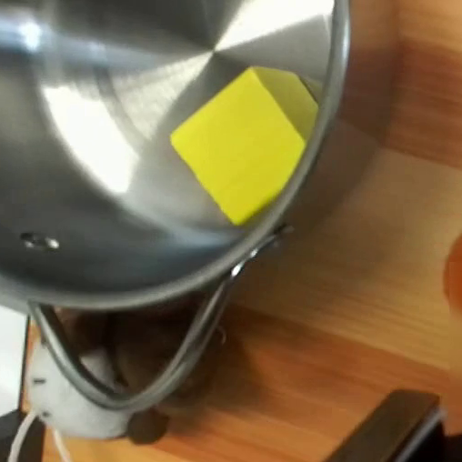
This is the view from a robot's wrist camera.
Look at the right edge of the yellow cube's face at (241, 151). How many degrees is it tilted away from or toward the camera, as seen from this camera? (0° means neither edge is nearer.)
30 deg toward
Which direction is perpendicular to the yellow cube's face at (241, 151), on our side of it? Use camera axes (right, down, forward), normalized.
(-0.51, -0.06, -0.86)
